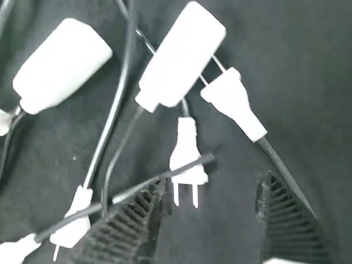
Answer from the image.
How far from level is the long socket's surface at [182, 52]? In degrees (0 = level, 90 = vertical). 6 degrees
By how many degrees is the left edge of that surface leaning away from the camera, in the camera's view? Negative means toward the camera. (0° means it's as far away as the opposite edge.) -5
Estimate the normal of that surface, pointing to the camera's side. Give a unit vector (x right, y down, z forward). x=0.07, y=0.22, z=-0.97
